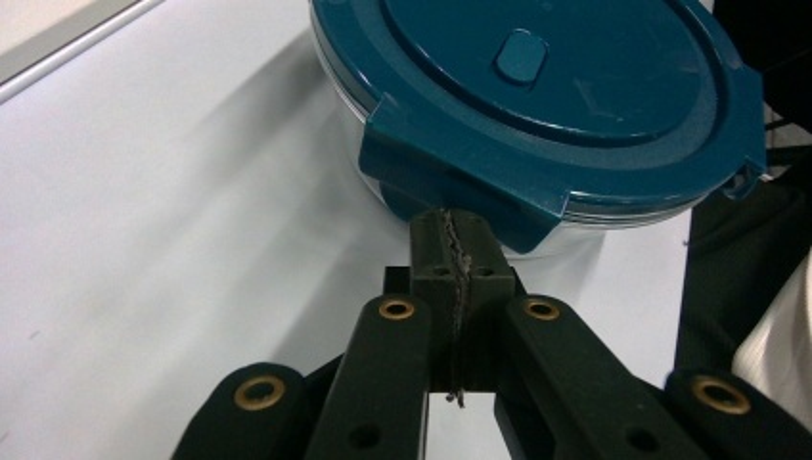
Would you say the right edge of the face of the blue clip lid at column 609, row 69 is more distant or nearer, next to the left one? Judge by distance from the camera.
More distant
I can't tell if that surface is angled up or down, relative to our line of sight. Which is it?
Up
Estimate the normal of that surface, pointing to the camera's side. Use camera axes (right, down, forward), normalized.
x=0.14, y=-0.41, z=-0.90
